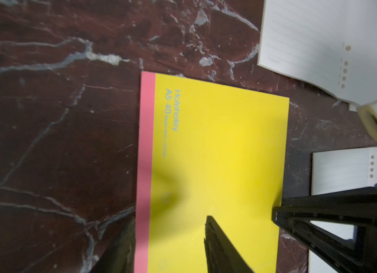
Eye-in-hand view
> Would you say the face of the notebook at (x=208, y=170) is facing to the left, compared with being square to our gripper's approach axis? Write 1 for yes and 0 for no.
0
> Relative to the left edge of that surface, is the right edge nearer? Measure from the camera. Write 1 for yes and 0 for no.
0
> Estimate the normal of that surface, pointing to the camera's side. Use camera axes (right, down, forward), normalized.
[0.48, 0.03, -0.88]
